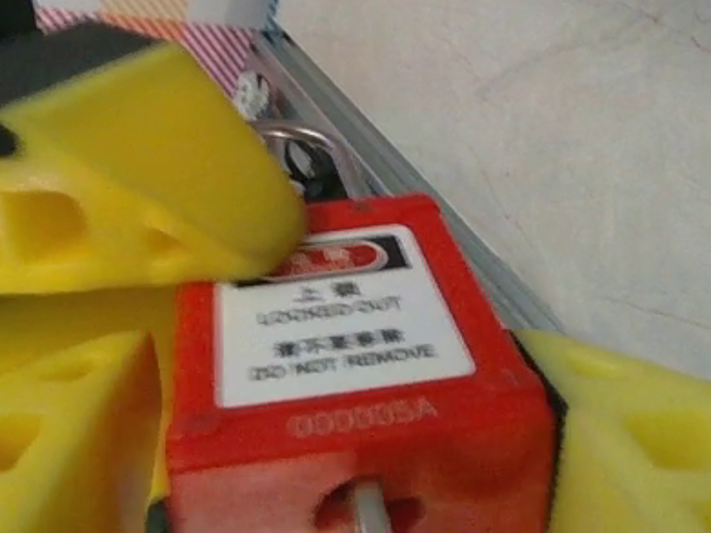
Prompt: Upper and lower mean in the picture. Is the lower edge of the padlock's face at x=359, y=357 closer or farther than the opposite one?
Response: closer

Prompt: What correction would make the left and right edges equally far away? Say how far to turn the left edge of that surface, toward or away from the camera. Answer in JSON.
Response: {"turn": "none", "degrees": 0}

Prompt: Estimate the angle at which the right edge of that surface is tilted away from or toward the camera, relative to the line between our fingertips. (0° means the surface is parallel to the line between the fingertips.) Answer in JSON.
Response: {"direction": "toward", "degrees": 1}

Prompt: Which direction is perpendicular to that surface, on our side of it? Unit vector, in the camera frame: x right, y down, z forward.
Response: x=0.00, y=-0.80, z=-0.60

